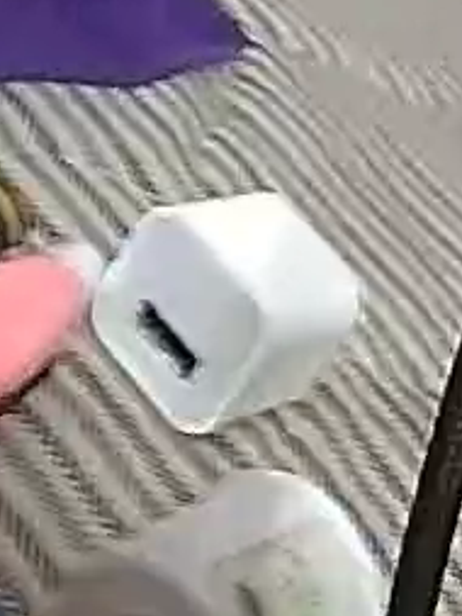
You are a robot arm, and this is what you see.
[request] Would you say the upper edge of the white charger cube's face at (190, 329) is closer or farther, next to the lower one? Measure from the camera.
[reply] Closer.
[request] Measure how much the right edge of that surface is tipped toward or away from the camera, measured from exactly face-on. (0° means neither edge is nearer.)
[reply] Toward by 24°.
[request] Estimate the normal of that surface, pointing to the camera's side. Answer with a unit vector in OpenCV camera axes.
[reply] (-0.37, 0.21, -0.91)
